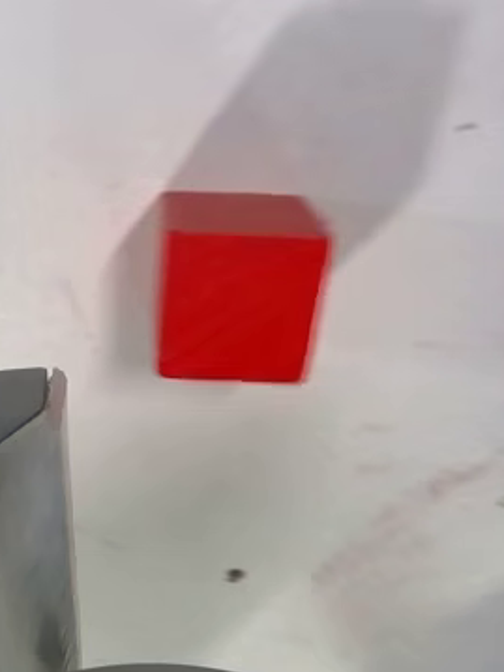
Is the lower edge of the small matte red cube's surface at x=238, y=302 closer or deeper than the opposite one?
Deeper.
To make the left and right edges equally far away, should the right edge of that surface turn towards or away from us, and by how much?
Turn it towards us by 7 degrees.
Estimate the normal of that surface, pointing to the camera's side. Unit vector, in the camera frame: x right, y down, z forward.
x=0.13, y=0.42, z=-0.90
